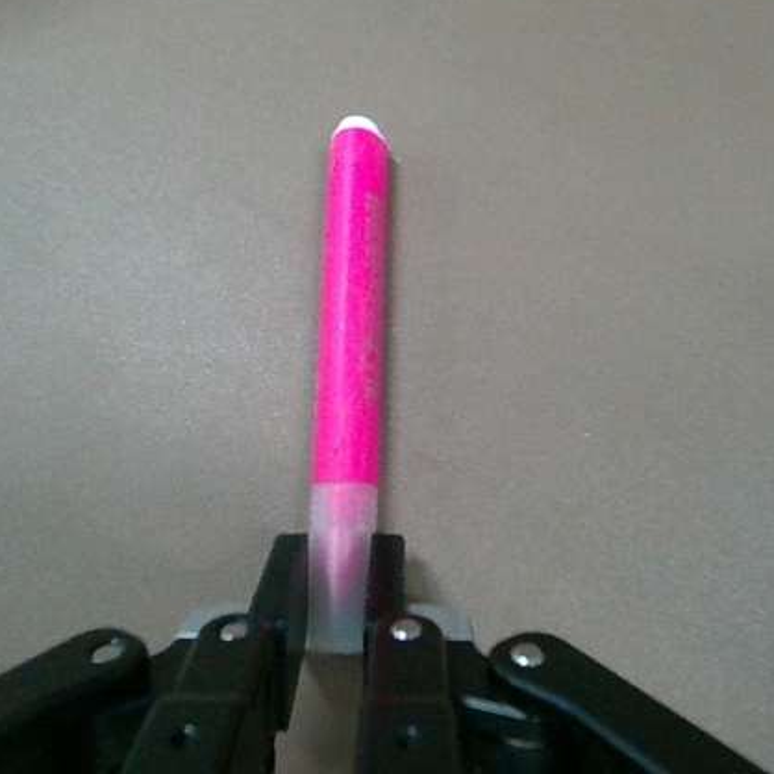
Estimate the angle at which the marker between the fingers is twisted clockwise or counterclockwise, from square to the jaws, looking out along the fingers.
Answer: 3° clockwise
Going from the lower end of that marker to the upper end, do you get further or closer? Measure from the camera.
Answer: further
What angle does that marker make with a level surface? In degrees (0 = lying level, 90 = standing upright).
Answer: 3°
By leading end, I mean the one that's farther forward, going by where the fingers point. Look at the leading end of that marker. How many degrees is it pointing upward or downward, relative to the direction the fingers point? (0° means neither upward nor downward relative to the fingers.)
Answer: 69° upward
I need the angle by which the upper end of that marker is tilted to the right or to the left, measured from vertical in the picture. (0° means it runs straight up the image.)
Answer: 2° to the right
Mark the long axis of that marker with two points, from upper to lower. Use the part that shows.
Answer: <359, 117> and <336, 652>
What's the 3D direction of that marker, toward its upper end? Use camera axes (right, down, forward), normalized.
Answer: (0.03, -0.98, 0.21)
